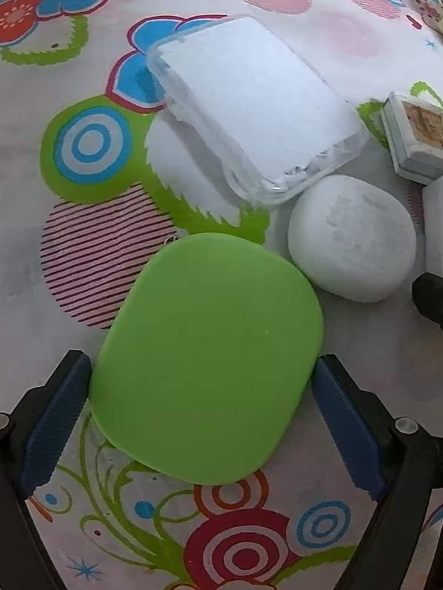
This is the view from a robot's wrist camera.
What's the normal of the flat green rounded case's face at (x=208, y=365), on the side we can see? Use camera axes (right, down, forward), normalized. (0.07, -0.17, -0.98)
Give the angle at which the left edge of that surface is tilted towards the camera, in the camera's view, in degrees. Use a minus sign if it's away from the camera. 2
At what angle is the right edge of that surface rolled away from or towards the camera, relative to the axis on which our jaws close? 1° towards the camera.
